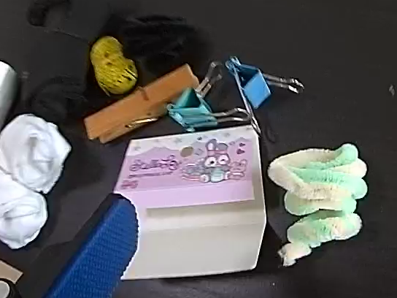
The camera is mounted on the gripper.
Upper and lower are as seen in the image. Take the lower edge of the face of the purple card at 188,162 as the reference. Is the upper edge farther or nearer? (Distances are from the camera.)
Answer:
farther
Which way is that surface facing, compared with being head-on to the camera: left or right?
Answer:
left
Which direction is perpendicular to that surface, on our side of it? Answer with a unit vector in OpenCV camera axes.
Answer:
(-0.31, -0.69, -0.65)
